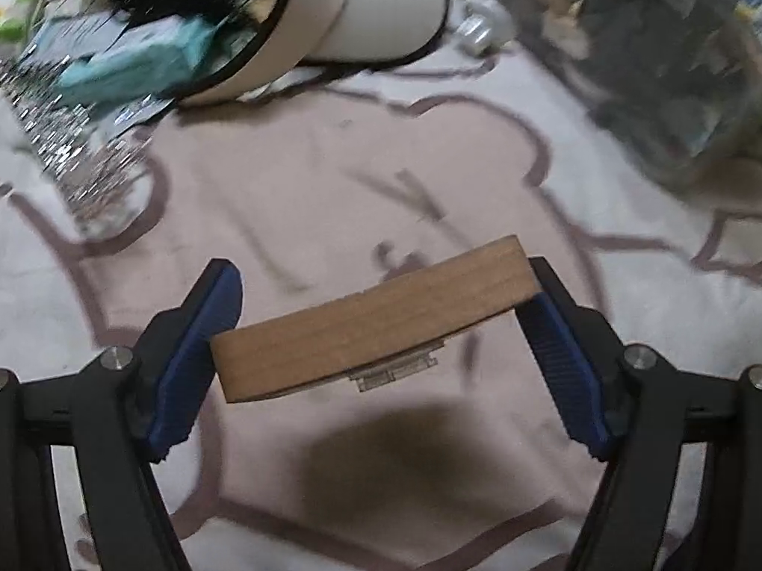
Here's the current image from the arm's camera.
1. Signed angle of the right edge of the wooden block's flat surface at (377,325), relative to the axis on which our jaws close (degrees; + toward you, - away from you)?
0
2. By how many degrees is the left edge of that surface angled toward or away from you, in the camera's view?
toward by 1 degree
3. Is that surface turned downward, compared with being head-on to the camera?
no
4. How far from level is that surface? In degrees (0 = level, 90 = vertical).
16 degrees
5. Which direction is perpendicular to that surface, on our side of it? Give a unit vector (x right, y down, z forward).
x=0.02, y=-0.24, z=-0.97
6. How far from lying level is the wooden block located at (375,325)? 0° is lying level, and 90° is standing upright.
10 degrees
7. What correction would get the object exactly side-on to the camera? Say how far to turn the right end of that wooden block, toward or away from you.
turn it toward me by 4 degrees
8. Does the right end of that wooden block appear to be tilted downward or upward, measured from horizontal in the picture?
up
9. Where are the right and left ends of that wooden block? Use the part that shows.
(528,262) and (216,373)
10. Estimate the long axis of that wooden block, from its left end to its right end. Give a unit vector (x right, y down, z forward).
x=0.93, y=-0.34, z=0.11
